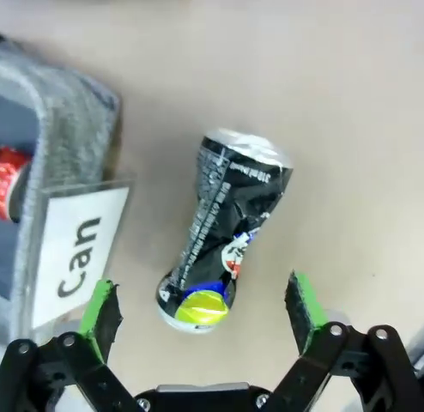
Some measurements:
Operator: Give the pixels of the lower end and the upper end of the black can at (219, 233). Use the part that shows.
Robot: (184, 331) and (252, 134)
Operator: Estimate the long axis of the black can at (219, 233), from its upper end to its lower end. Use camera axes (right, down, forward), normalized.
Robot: [-0.27, 0.87, 0.41]
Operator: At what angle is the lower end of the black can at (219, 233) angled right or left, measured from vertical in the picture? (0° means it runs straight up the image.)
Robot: left by 19 degrees
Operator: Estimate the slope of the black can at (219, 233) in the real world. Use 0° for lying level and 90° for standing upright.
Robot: 6 degrees
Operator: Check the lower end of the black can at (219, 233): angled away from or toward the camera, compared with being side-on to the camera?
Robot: away
